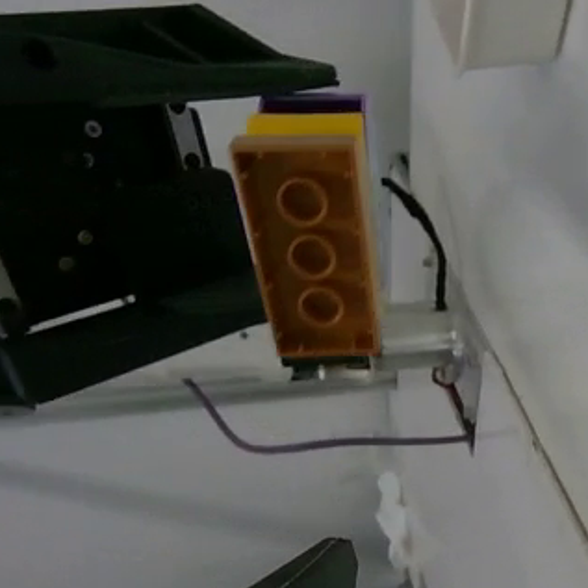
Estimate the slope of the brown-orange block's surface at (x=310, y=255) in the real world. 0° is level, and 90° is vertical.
76 deg
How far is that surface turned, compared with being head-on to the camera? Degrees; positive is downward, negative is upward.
26
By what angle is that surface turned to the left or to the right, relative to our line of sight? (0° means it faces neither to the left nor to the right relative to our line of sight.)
10 deg left
